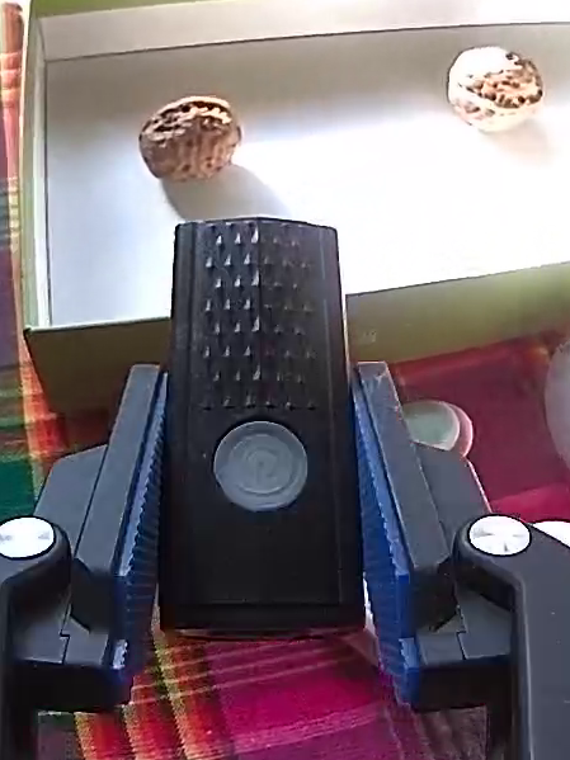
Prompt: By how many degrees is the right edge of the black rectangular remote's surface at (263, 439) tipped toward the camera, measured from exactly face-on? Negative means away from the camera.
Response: -1

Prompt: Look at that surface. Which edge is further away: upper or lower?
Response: The upper edge.

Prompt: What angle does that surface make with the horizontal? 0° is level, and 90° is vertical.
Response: 10 degrees.

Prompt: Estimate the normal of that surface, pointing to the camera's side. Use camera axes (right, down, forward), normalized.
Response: [0.04, -0.35, -0.94]

